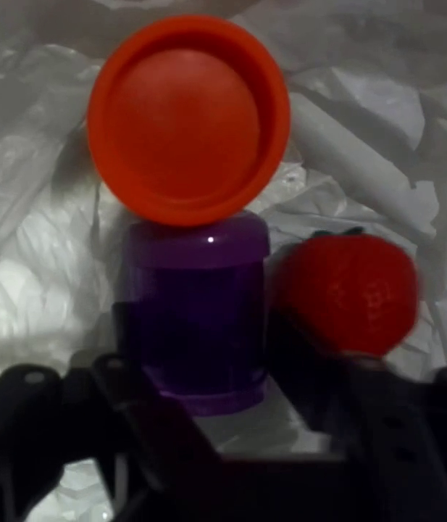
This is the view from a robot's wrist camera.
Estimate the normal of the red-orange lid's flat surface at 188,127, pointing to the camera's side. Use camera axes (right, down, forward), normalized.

[0.25, 0.23, -0.94]

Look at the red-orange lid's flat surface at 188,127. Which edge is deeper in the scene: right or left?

Right.

